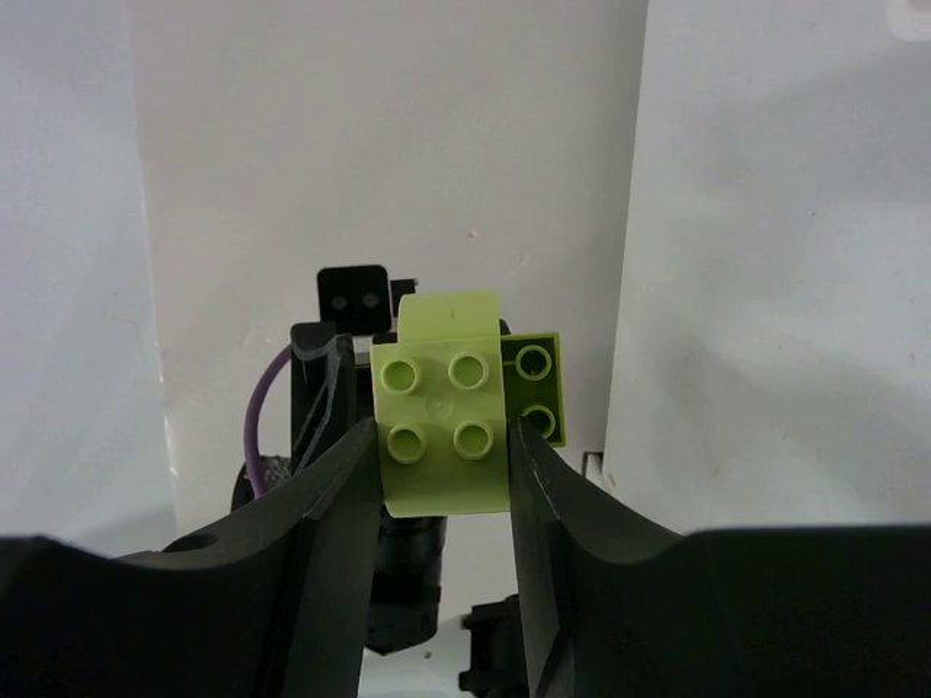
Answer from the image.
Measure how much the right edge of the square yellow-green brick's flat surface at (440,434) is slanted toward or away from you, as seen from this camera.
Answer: 5 deg toward me
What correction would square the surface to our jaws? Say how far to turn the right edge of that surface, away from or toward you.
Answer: turn it 2 deg away from me
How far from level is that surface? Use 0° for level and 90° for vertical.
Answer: 88 deg
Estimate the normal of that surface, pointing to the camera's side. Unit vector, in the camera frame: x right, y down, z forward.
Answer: x=-0.05, y=-0.03, z=-1.00
